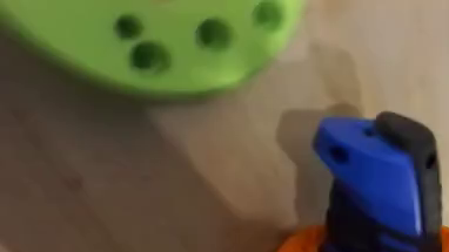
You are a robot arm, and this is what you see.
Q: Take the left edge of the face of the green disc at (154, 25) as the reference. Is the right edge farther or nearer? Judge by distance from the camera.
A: Farther.
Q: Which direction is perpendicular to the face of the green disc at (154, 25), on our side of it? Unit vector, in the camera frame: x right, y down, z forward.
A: x=0.44, y=0.16, z=-0.88
